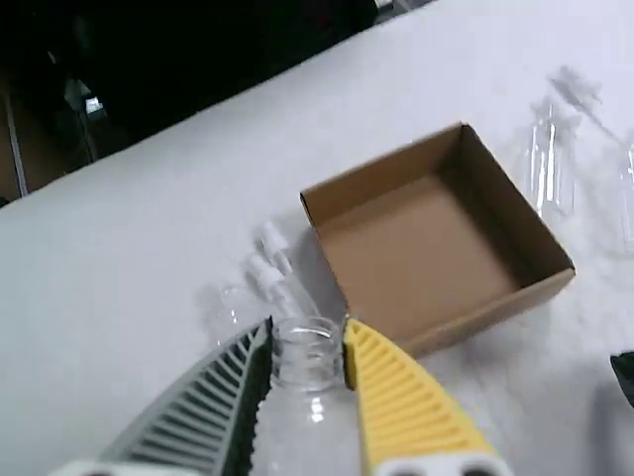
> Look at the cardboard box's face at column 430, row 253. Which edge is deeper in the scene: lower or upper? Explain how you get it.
Normal (right, down, forward): (-0.10, -0.38, -0.92)
Result: The upper edge.
